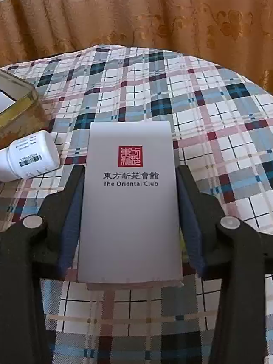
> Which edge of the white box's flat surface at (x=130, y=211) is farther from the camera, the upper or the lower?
The upper edge
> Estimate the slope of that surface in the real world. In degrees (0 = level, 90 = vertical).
22 degrees
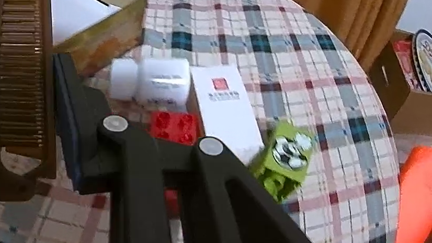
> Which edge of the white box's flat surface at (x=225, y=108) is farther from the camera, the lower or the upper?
The upper edge
